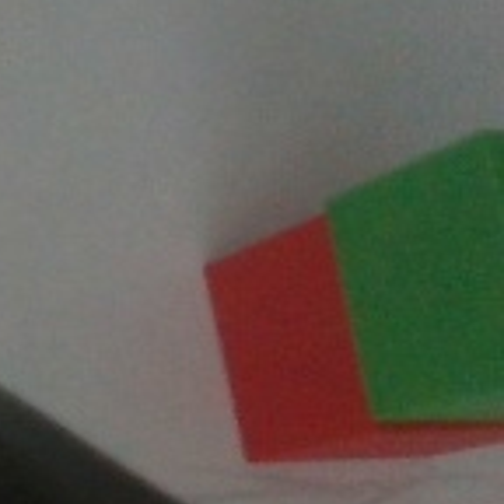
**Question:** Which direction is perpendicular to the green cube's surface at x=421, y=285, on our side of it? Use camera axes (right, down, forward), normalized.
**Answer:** [-0.88, 0.00, -0.48]

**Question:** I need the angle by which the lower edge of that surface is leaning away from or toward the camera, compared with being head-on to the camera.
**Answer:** away by 1 degree

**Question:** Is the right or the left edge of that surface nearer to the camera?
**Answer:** right

